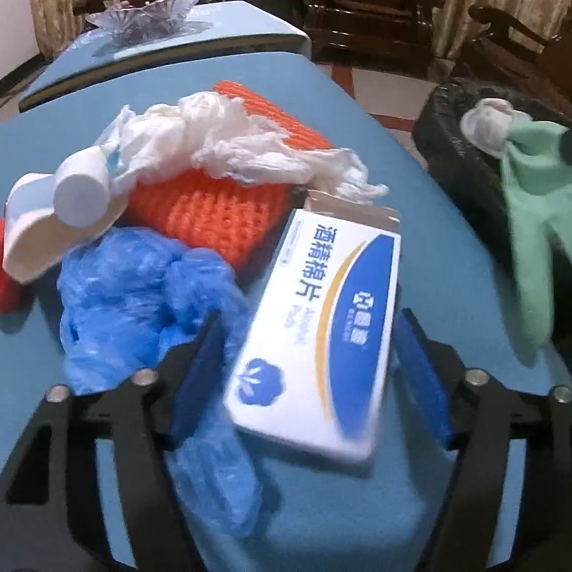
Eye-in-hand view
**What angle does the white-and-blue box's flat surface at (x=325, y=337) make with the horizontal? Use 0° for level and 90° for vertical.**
2°.

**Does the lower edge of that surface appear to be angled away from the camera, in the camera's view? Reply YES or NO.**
NO

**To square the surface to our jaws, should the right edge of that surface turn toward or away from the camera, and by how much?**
Turn it 5° toward the camera.

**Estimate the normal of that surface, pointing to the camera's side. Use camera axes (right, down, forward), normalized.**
(0.03, -0.50, -0.86)

